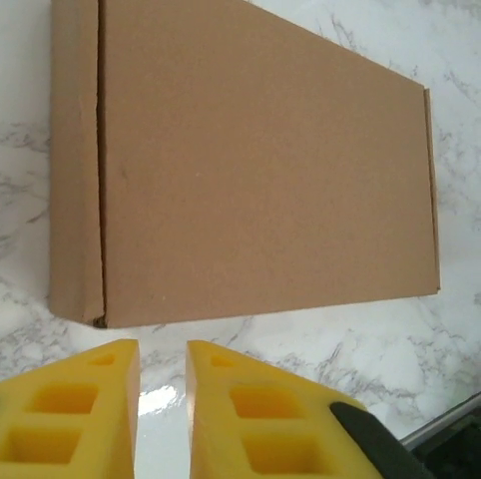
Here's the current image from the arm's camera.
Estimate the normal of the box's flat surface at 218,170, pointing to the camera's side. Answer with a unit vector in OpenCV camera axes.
(0.68, -0.04, -0.73)
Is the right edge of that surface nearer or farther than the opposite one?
farther
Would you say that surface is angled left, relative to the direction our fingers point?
nope
